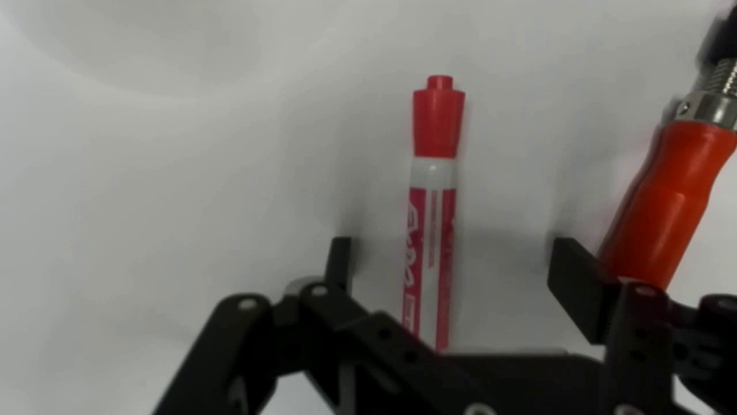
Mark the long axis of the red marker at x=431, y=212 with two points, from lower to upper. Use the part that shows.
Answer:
x=423, y=348 and x=439, y=75
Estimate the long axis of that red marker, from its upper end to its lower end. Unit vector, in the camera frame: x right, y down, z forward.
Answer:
x=-0.05, y=1.00, z=0.06
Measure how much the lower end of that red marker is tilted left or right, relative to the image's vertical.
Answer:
Left by 3 degrees.
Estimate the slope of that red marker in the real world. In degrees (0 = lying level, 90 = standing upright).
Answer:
5 degrees.
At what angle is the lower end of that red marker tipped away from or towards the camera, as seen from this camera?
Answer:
Away from the camera by 4 degrees.
